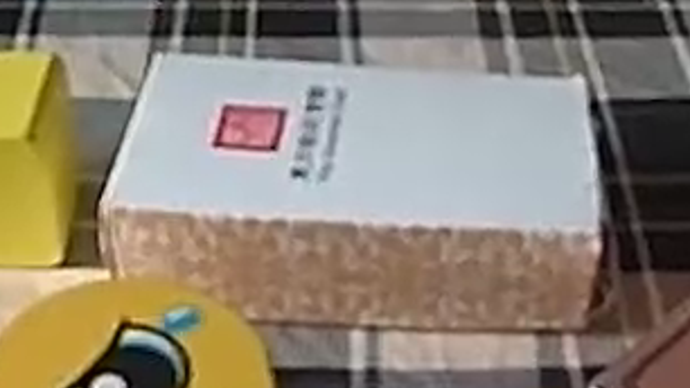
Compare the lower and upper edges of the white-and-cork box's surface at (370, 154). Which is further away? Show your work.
Normal (right, down, forward): [-0.01, -0.72, -0.69]
Result: Upper.
